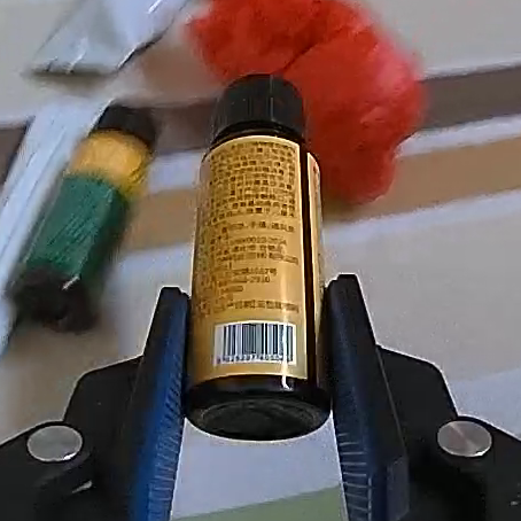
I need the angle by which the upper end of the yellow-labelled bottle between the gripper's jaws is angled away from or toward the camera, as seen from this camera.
Away by 36 degrees.
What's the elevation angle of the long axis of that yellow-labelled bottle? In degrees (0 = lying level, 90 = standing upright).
5 degrees.
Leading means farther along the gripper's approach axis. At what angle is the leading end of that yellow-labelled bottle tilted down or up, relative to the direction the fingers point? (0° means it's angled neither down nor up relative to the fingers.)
Up by 31 degrees.
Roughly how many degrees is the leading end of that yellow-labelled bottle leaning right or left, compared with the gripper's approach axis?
Right by 1 degree.
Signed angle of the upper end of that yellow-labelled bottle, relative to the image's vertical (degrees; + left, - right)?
-1
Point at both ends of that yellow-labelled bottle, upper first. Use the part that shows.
[258, 74] and [251, 441]
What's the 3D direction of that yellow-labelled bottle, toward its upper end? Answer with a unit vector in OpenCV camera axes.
x=0.01, y=-0.84, z=0.54
